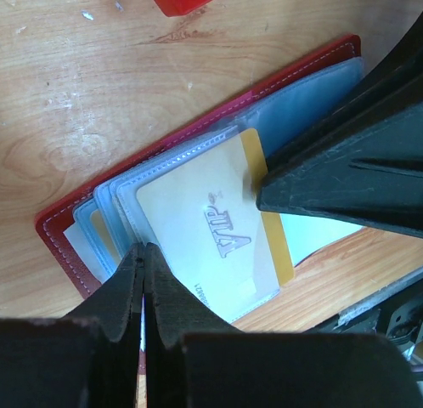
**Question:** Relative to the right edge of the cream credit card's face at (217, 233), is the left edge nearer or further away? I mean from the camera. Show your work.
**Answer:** Normal (right, down, forward): [0.46, 0.33, -0.82]
Result: nearer

